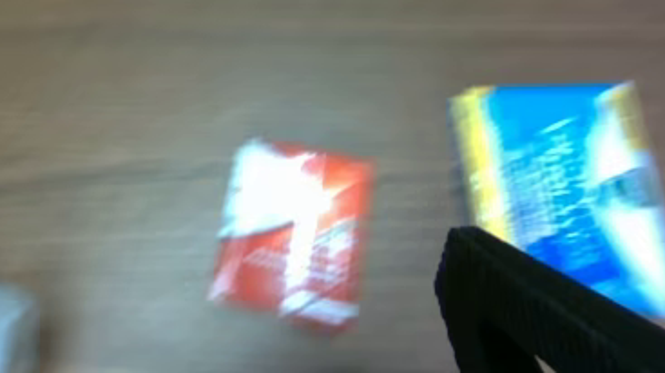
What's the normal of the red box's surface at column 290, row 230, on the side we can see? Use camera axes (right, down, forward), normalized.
(0.09, -0.16, -0.98)
